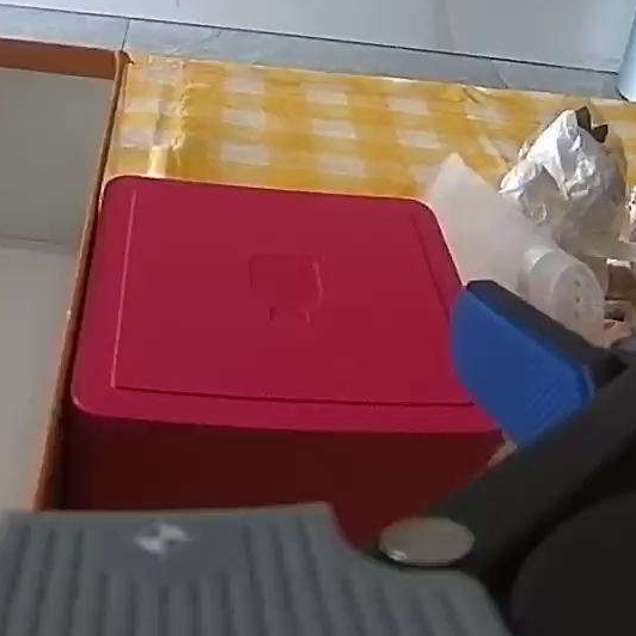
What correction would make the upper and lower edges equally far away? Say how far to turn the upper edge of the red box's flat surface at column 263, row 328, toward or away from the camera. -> turn it toward the camera by 50 deg
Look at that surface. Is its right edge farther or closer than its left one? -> farther
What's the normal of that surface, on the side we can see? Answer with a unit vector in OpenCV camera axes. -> (0.18, -0.77, -0.62)
